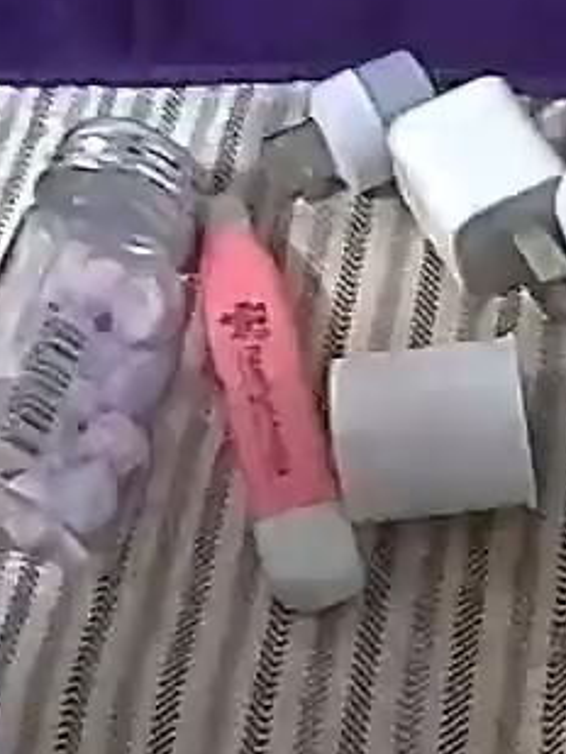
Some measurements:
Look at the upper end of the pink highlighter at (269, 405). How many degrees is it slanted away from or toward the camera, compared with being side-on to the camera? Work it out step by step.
Ends: upper (219, 201); lower (324, 608)
Axis, lower to upper (right, down, forward): [-0.21, -0.79, 0.58]
Result: away by 35°
